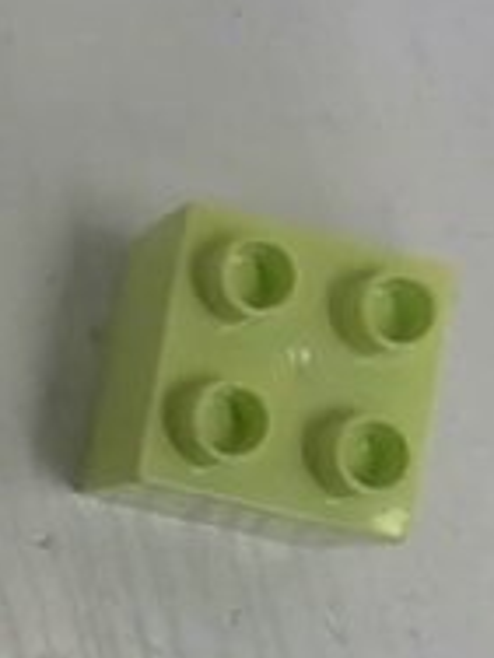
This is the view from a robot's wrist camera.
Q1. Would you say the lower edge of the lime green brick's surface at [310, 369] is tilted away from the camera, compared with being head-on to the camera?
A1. No.

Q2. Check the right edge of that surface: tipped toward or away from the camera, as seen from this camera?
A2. Away from the camera.

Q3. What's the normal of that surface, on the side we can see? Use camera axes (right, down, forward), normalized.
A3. (0.39, -0.21, -0.90)

